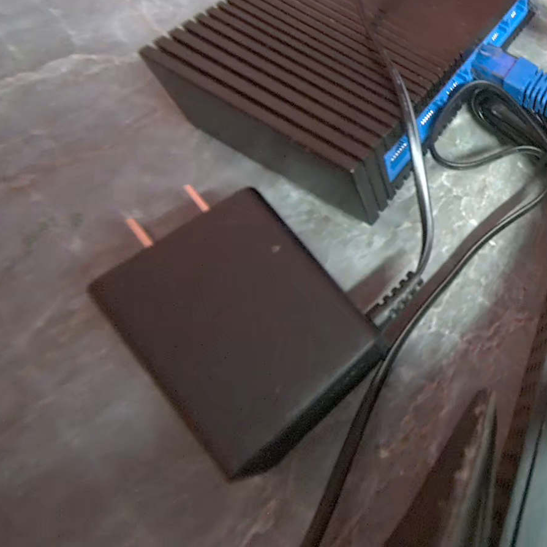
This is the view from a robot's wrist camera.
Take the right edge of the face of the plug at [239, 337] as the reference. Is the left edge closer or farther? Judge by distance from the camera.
farther
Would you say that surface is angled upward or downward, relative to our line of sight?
up
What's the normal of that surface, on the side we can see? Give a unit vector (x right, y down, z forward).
(-0.30, -0.31, -0.90)
